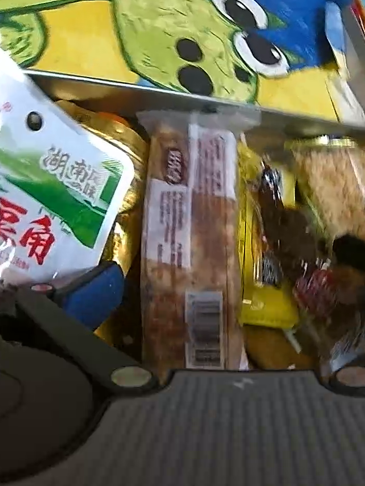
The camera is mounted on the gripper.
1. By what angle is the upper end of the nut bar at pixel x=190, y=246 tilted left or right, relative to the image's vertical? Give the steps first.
Ends: upper x=194, y=119; lower x=189, y=373
Result: right by 1°
